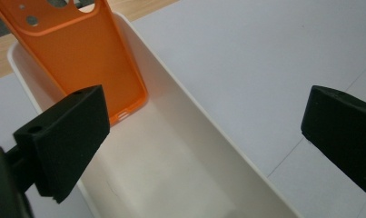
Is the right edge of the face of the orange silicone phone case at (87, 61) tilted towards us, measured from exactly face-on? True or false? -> False.
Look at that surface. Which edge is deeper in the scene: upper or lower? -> The lower edge.
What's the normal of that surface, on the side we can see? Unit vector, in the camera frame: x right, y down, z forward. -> [0.56, 0.44, -0.71]
